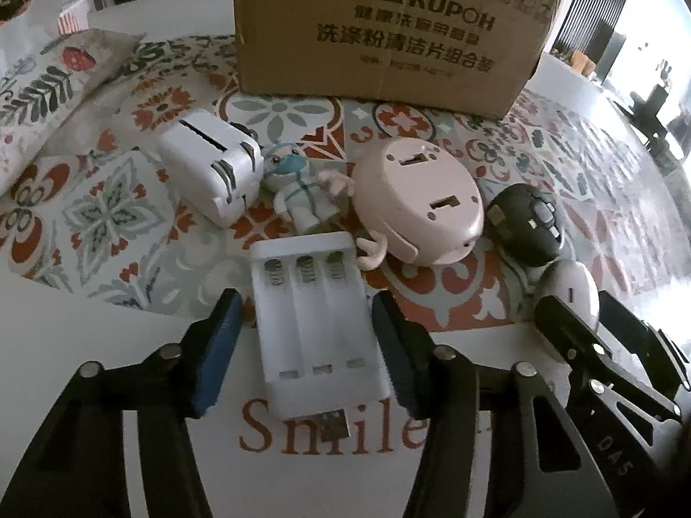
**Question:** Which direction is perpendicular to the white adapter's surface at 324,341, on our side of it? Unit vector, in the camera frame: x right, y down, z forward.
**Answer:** (0.14, -0.49, -0.86)

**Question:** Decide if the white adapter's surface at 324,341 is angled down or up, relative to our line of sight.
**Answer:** up

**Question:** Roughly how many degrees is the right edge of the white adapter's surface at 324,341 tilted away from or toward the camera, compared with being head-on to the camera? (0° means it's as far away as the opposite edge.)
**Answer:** away from the camera by 5°

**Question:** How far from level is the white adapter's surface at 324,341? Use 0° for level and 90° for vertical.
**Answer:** 6°

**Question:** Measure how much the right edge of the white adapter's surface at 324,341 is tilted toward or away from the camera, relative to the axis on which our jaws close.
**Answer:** away from the camera by 1°

